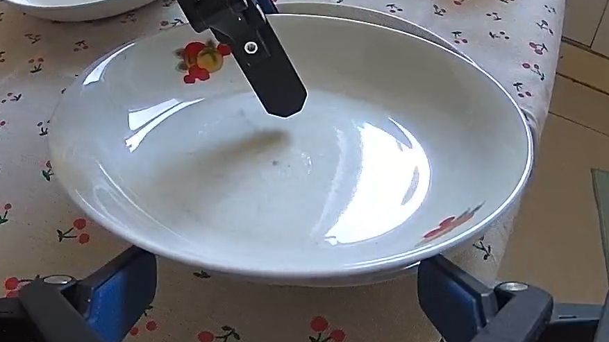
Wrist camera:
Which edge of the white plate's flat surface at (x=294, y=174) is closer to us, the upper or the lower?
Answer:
Lower
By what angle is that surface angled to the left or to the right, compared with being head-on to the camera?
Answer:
Left by 1°
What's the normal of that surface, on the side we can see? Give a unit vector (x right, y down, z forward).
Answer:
[0.01, -0.65, -0.76]
